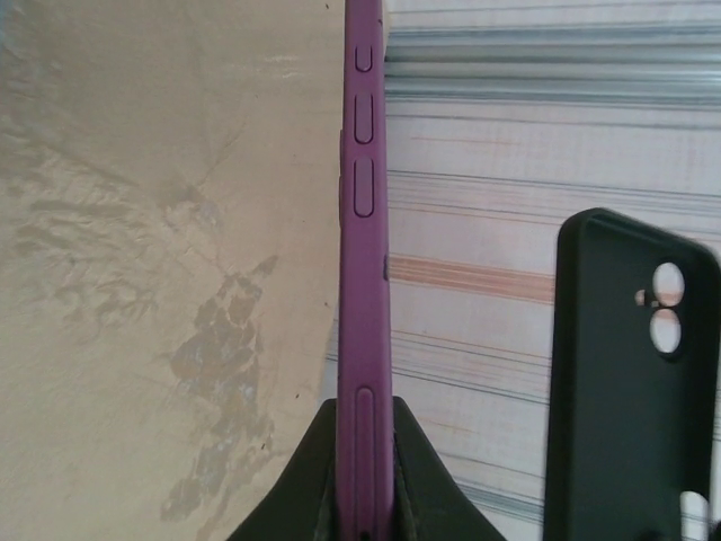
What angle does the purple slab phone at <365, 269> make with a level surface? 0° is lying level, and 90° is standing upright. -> 12°.
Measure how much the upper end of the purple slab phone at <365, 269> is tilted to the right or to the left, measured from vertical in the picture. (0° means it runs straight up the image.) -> 0°.
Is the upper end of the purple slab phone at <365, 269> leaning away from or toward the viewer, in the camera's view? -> Away from the viewer.
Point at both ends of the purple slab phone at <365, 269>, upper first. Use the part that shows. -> <364, 0> and <366, 540>
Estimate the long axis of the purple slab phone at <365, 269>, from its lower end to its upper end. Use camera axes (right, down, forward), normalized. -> (0.00, -0.97, 0.25)
